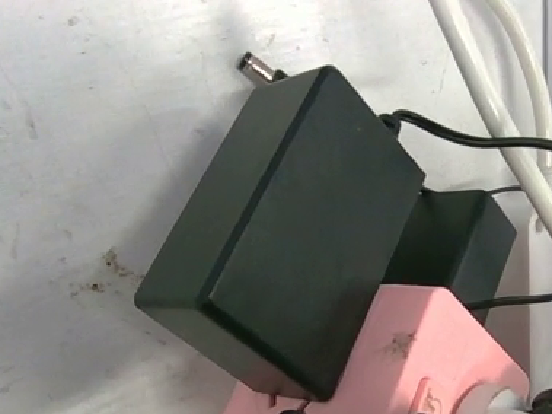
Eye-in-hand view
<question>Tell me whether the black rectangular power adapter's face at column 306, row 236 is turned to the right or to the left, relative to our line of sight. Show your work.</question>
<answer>Normal (right, down, forward): x=0.58, y=-0.16, z=-0.80
Result: right</answer>
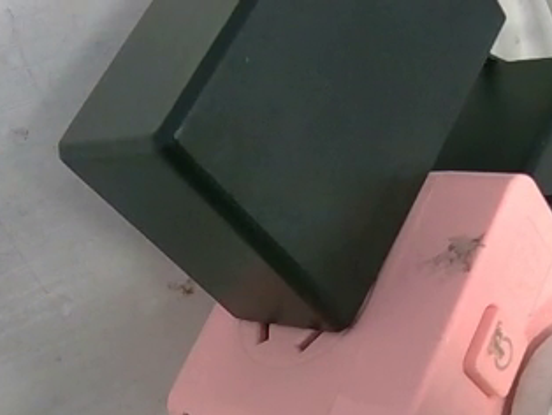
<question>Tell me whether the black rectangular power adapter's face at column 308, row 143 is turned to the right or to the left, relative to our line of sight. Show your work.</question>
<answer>Normal (right, down, forward): x=0.58, y=-0.06, z=-0.81
Result: right</answer>
